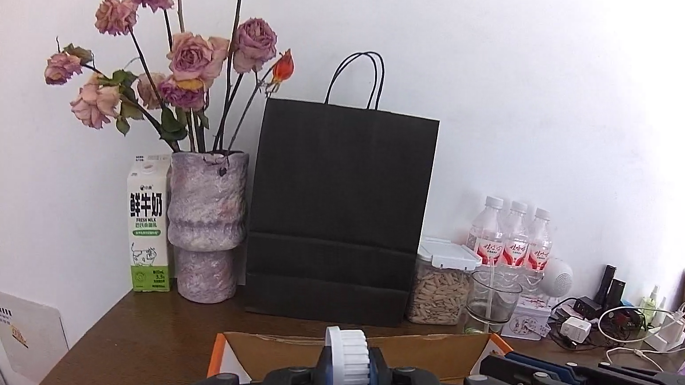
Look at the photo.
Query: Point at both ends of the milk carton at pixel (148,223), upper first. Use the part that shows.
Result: (147,155) and (154,292)
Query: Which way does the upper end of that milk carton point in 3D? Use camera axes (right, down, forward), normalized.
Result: [0.09, -0.99, -0.10]
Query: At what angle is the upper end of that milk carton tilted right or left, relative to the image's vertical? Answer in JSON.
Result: {"direction": "left", "degrees": 3}
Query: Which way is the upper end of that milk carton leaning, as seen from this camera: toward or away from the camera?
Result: toward
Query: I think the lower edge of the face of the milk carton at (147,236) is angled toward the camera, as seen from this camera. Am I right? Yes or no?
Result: no
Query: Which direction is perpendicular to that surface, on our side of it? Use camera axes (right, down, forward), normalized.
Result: [0.30, 0.13, -0.94]
